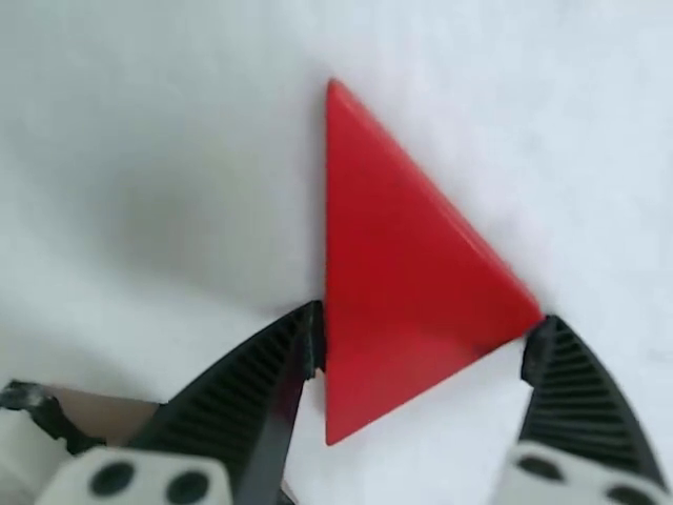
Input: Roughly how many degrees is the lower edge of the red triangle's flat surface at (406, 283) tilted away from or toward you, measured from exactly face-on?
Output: 34 deg away.
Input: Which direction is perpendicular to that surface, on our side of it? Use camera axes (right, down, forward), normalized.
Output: [-0.15, 0.51, -0.85]
